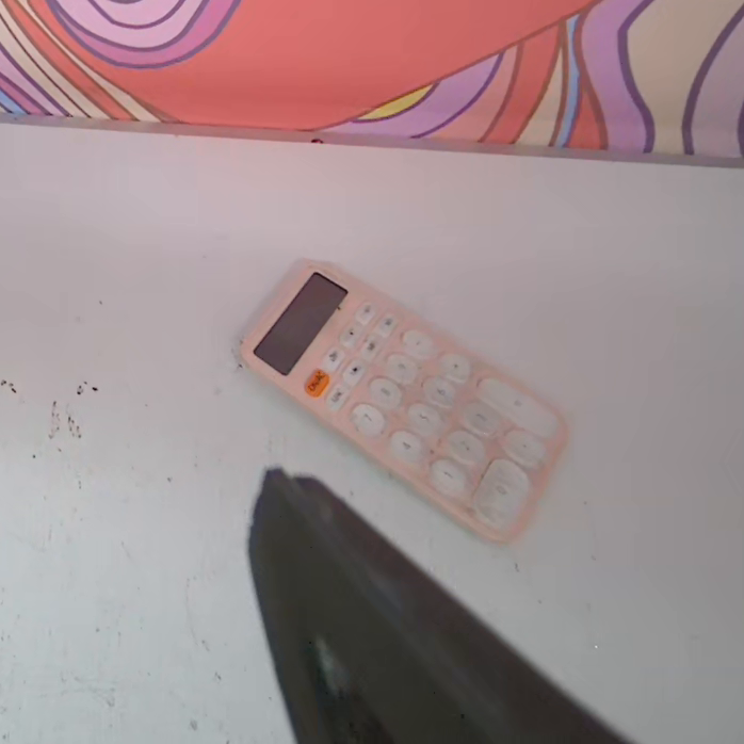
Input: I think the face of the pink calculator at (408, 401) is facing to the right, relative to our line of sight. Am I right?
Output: Yes.
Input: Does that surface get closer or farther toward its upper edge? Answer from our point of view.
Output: Farther.
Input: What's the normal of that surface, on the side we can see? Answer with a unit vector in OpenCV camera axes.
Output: x=0.25, y=-0.51, z=-0.82
